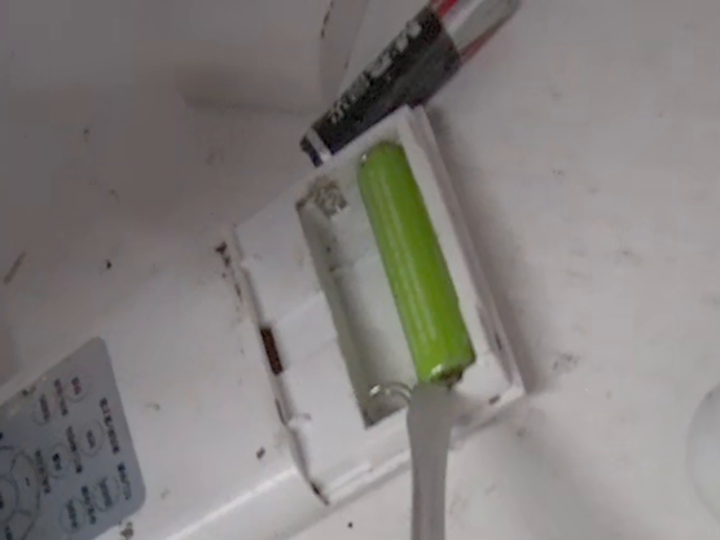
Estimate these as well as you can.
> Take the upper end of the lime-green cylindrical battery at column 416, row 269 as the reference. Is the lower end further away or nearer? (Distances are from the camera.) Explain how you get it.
Ends: lower column 453, row 379; upper column 375, row 148
Axis, upper to lower (right, down, forward): [0.27, 0.72, -0.64]
Result: Nearer.
